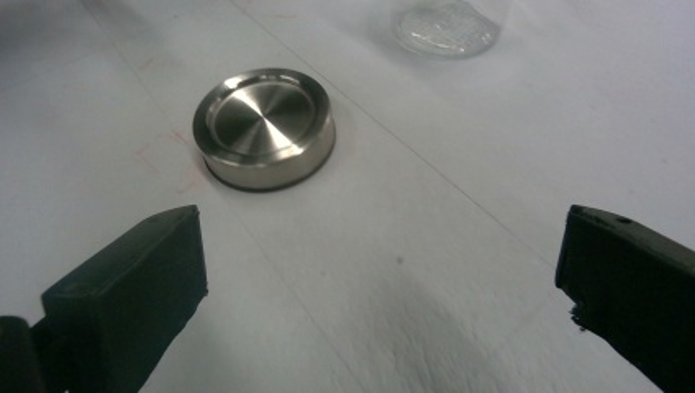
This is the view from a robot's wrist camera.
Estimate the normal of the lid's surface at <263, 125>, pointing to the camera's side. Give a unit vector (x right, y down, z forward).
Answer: x=-0.05, y=-0.52, z=-0.85
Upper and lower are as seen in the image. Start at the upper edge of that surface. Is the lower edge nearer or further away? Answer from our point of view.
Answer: nearer
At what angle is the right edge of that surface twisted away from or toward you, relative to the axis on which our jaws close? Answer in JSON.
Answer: {"direction": "toward", "degrees": 3}
